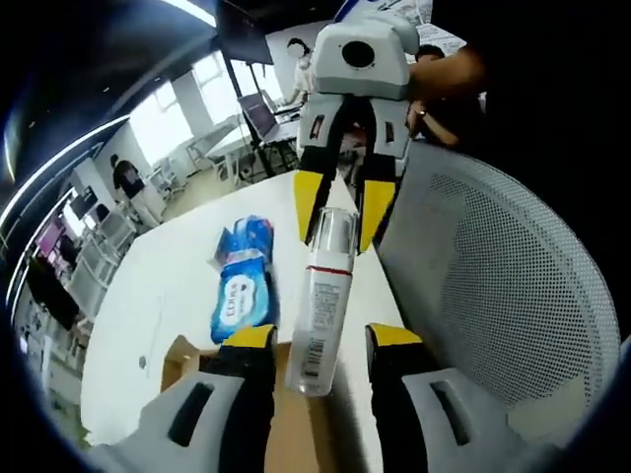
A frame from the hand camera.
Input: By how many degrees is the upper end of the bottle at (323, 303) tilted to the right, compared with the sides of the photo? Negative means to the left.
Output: 8
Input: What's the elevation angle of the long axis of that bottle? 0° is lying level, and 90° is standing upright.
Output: 25°
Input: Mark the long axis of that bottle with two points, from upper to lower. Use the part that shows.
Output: (336, 208) and (309, 396)
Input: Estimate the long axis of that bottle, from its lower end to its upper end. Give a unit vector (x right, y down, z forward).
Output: x=0.15, y=-0.94, z=0.31
